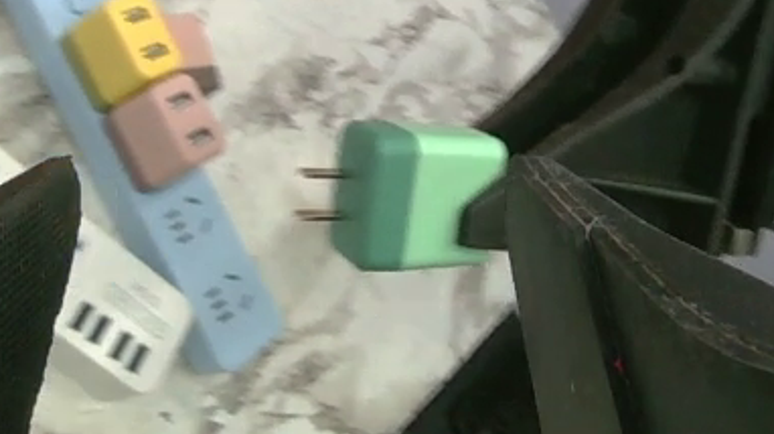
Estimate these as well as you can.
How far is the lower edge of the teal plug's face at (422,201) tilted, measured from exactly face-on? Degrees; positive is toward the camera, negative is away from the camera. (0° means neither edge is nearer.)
-18
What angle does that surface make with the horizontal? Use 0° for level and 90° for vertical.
35°
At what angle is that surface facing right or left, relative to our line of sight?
30° right
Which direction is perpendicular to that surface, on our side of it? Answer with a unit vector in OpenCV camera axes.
[0.45, 0.28, -0.85]
